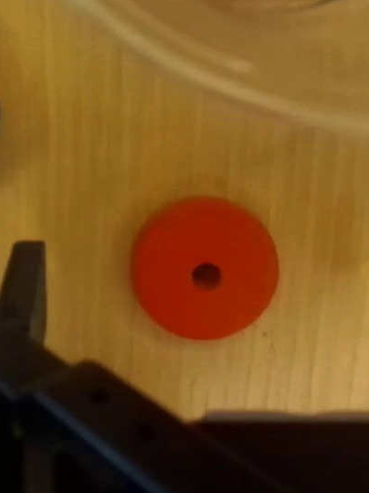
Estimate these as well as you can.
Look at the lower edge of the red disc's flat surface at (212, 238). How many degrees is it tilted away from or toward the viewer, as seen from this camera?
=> away from the viewer by 17 degrees
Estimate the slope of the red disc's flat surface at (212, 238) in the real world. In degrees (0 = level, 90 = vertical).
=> 1 degree
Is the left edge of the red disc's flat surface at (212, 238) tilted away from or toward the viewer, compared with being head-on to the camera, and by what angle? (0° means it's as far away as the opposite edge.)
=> toward the viewer by 8 degrees
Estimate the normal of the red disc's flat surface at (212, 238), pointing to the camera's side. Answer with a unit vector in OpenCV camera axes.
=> [0.09, 0.30, -0.95]
